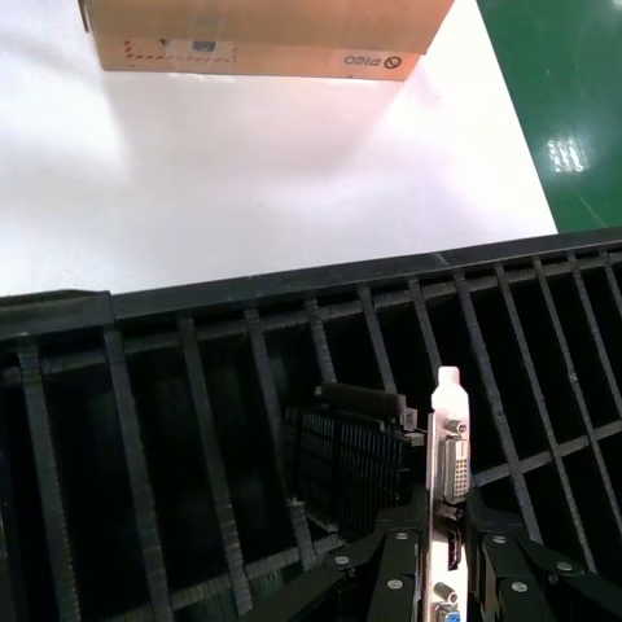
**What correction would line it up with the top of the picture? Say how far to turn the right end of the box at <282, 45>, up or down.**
Turn it up by 1°

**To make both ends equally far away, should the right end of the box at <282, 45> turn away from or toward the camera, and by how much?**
Turn it toward the camera by 12°

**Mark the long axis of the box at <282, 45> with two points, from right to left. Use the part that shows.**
<449, 48> and <89, 42>

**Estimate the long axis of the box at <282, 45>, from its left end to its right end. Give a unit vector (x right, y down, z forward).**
[0.97, -0.17, 0.17]

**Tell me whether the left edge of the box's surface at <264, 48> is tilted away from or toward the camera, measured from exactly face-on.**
Toward

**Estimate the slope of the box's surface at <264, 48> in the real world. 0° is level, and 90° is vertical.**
89°

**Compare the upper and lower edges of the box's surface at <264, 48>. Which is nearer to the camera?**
Upper

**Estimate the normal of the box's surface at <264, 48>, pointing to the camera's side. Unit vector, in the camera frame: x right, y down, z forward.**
[0.21, 0.96, -0.20]

